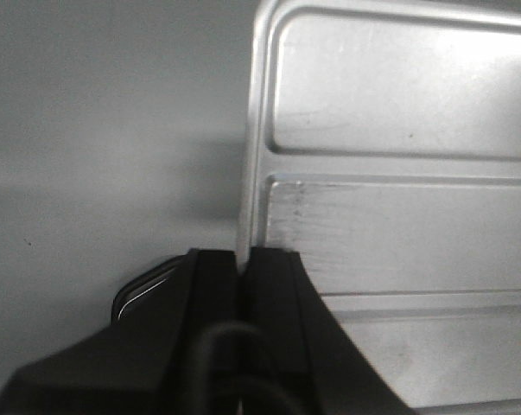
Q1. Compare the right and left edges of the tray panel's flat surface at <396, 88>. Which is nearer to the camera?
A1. The left edge.

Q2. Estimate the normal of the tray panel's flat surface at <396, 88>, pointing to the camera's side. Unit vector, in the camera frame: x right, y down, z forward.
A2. [0.20, 0.25, -0.95]

